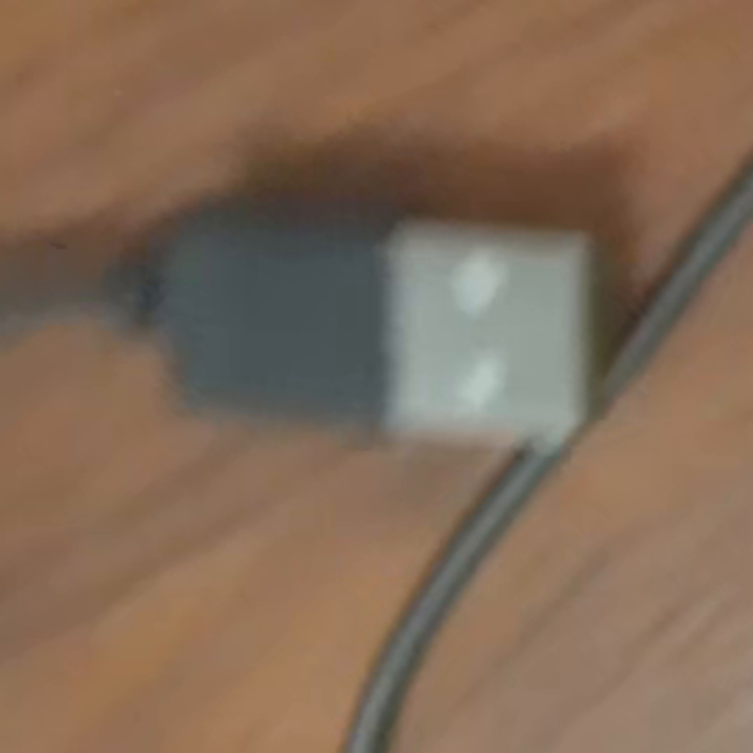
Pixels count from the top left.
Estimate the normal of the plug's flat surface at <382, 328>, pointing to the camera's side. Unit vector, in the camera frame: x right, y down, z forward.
[-0.47, 0.20, -0.86]

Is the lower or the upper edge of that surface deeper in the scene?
The lower edge.

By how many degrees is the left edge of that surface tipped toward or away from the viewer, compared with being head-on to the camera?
Away from the viewer by 29 deg.

